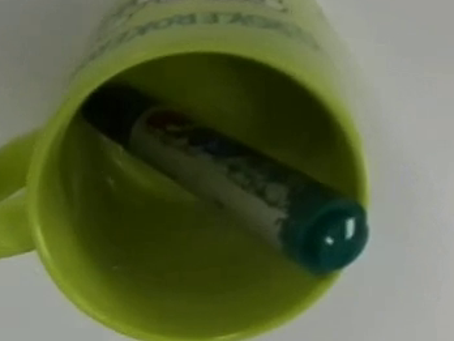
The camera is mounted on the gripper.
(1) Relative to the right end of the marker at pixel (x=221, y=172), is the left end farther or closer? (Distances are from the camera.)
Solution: Farther
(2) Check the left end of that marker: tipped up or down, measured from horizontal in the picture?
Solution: Up
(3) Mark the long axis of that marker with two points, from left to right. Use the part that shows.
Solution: (x=90, y=93) and (x=358, y=254)
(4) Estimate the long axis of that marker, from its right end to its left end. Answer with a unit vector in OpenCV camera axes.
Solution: x=-0.57, y=-0.35, z=0.74
